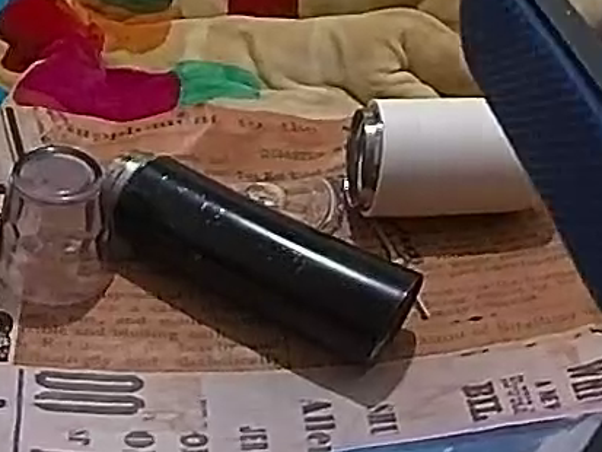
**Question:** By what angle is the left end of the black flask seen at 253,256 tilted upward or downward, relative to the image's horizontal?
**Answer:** Up by 28°.

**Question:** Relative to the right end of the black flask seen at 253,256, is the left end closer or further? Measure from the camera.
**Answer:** Further.

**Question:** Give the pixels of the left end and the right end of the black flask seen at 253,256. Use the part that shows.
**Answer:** 107,173 and 403,330

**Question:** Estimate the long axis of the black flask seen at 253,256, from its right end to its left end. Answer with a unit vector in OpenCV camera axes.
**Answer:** [-0.84, -0.46, 0.28]

